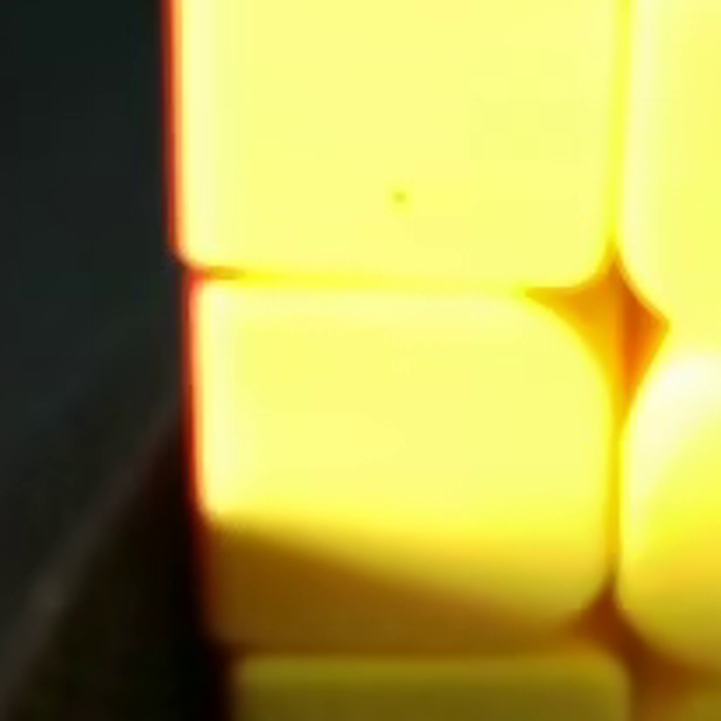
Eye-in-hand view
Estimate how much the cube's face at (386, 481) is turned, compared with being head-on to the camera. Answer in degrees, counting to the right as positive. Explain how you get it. Normal (right, down, forward): x=-0.18, y=0.61, z=-0.77
Result: -12
